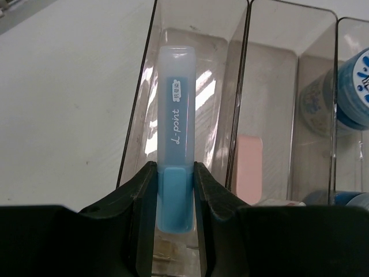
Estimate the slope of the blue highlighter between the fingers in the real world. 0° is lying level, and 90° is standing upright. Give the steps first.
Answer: Ends: lower (174,233); upper (177,46)
Axis, upper to lower (right, down, forward): [-0.02, 1.00, -0.01]
Up: [0.06, -0.18, -0.98]
Result: 10°
